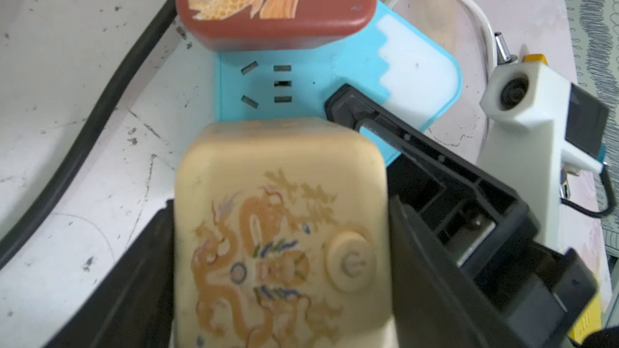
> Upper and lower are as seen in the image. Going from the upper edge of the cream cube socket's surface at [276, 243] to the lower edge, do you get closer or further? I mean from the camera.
further
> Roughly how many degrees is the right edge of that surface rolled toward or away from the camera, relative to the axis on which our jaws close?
away by 6 degrees
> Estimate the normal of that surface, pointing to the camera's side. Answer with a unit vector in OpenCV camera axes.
x=0.18, y=0.10, z=-0.98
